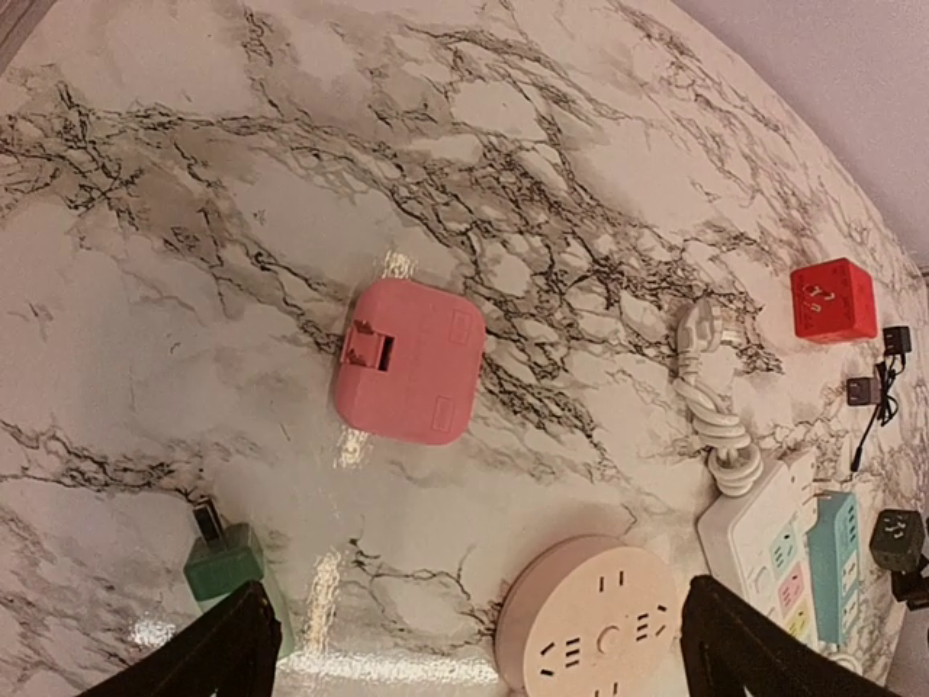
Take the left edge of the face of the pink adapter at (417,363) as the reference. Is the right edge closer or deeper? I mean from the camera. deeper
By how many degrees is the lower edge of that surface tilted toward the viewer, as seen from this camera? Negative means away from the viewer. 5
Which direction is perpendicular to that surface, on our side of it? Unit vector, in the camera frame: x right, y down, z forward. [0.37, -0.11, -0.92]
